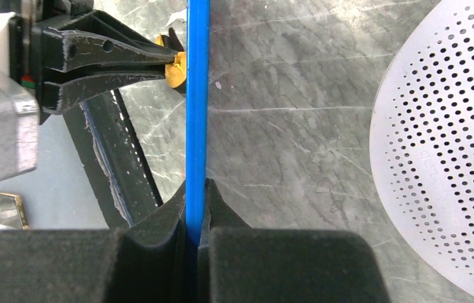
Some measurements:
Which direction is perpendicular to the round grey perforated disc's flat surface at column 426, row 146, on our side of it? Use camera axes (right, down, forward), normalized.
[-0.43, 0.21, -0.88]
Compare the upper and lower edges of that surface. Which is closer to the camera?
The upper edge.
